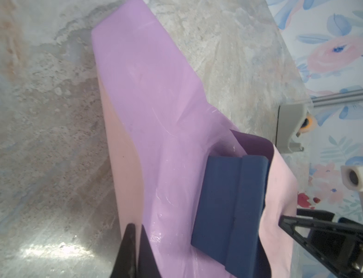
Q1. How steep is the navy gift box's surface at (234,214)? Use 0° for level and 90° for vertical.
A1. 82°

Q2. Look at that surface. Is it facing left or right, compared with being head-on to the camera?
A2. left

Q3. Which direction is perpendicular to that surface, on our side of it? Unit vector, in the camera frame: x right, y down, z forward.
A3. x=-0.52, y=-0.36, z=-0.78

